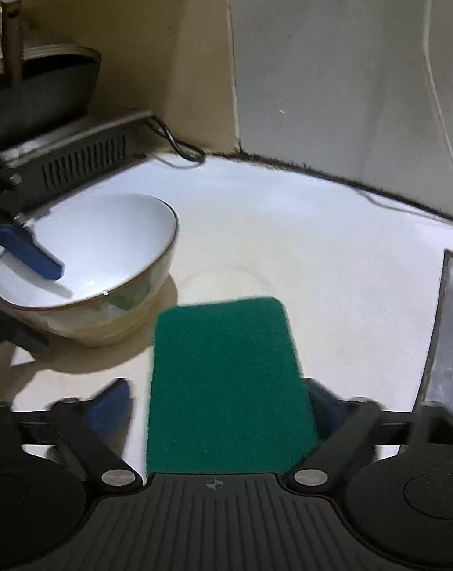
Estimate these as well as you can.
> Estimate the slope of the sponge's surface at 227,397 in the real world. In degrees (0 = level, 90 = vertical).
3 degrees
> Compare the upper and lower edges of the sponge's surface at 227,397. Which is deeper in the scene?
the upper edge
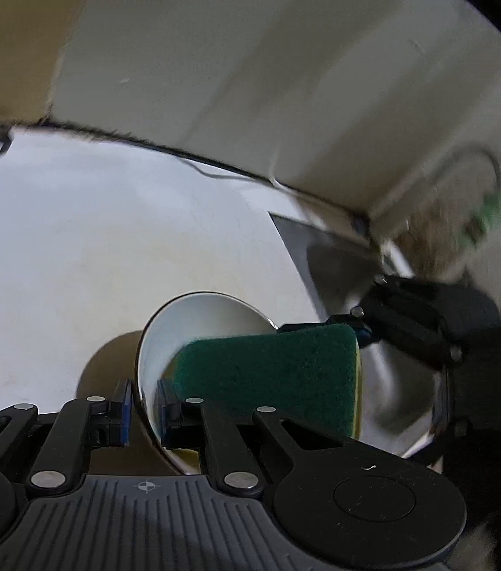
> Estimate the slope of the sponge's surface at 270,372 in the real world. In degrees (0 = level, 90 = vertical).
51 degrees
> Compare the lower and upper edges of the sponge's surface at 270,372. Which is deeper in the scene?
the upper edge
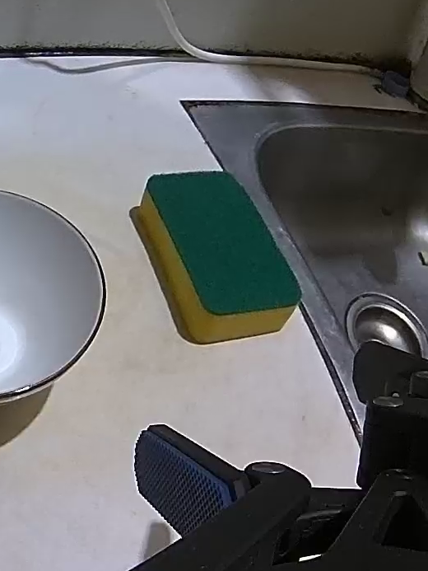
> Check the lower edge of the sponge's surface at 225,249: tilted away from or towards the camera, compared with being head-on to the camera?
towards the camera
